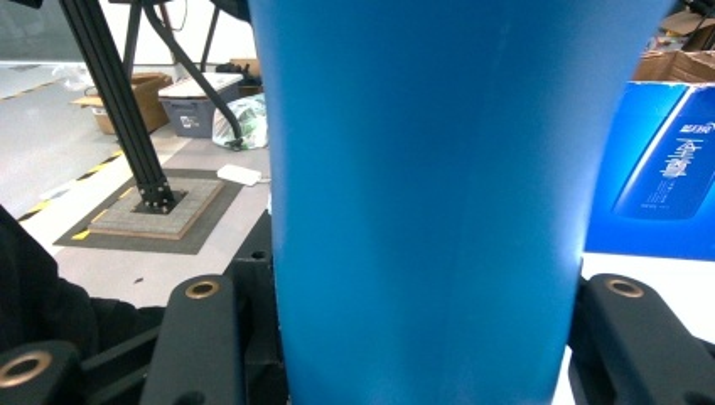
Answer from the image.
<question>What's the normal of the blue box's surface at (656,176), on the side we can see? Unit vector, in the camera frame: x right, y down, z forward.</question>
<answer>(-0.16, 0.59, -0.79)</answer>
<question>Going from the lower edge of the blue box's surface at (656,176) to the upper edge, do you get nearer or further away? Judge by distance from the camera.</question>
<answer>Nearer</answer>
